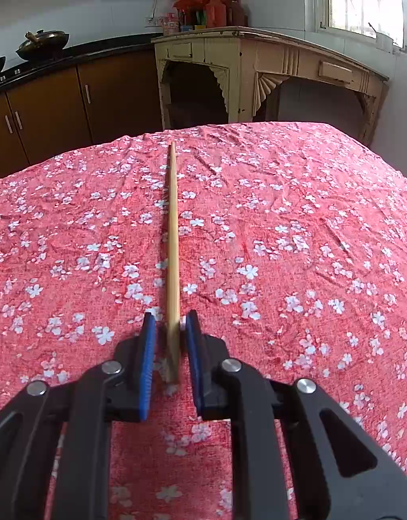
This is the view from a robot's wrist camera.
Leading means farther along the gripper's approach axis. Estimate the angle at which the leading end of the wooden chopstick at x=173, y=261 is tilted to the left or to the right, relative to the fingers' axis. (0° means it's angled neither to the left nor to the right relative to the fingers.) 0 degrees
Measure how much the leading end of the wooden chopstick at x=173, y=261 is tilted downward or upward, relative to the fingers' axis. 35 degrees upward
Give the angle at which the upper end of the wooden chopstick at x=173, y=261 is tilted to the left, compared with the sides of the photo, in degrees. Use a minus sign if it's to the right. 0
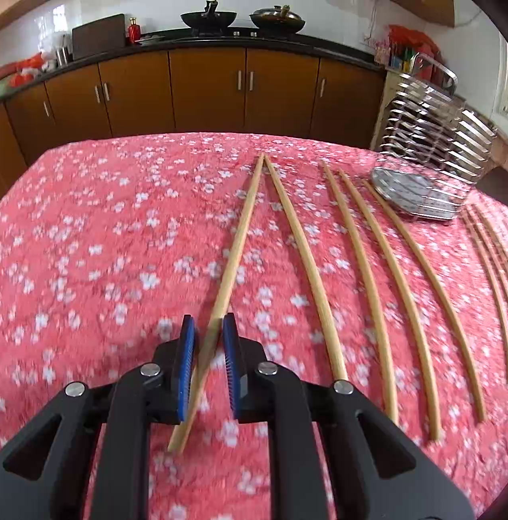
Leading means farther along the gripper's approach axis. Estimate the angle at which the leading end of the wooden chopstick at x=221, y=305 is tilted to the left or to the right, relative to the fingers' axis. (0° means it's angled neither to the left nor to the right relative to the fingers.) 19 degrees to the right
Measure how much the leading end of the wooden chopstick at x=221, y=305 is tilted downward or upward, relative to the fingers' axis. 37 degrees upward
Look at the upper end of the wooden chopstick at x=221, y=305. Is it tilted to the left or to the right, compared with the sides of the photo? to the right
